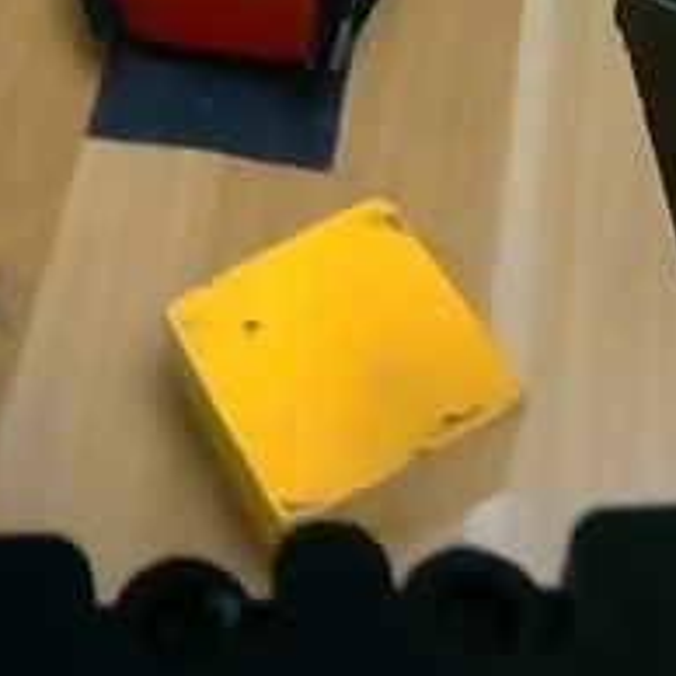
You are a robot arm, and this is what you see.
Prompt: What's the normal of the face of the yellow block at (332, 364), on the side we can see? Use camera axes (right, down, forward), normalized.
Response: (0.01, -0.39, -0.92)

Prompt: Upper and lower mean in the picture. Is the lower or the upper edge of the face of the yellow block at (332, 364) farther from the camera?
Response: Upper

